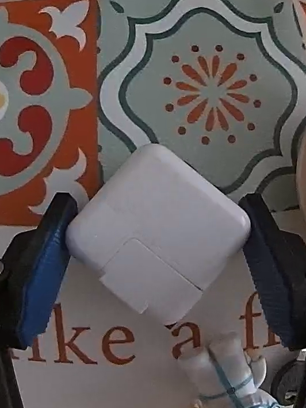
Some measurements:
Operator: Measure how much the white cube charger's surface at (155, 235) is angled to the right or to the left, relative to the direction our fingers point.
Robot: to the left by 1°
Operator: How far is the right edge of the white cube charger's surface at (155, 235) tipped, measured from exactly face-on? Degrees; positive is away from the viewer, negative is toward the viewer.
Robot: 0
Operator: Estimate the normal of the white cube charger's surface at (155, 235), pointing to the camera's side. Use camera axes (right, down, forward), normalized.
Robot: x=-0.01, y=-0.06, z=-1.00
